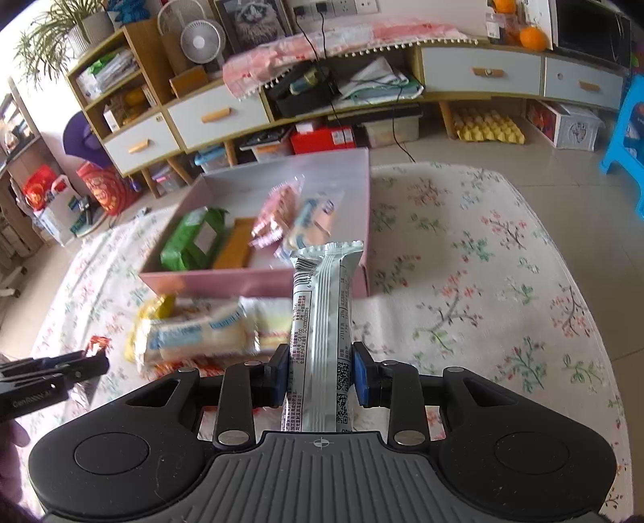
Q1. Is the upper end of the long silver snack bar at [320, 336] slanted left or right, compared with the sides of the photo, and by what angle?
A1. right by 2 deg

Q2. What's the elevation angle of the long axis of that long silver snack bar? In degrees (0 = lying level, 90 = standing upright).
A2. 2 deg

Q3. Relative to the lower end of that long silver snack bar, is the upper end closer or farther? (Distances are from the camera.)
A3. farther

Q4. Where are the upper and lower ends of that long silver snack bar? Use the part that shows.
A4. [323, 238] and [316, 433]

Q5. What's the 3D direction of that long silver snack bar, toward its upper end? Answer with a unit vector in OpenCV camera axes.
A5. (0.03, -0.76, 0.65)

